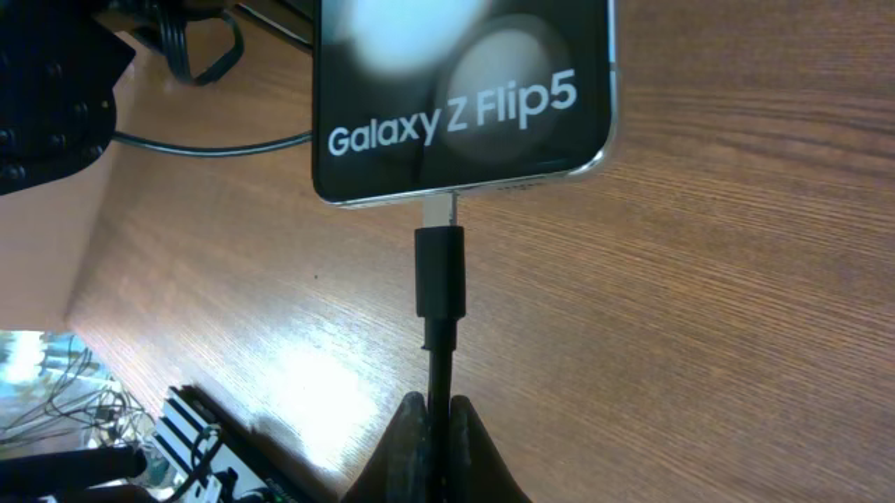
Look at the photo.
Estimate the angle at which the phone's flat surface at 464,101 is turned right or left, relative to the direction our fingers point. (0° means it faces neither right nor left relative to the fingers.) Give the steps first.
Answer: Normal (right, down, forward): [-0.49, -0.08, -0.87]
Fingers: [0.00, -0.42, 0.91]
Result: left by 33°
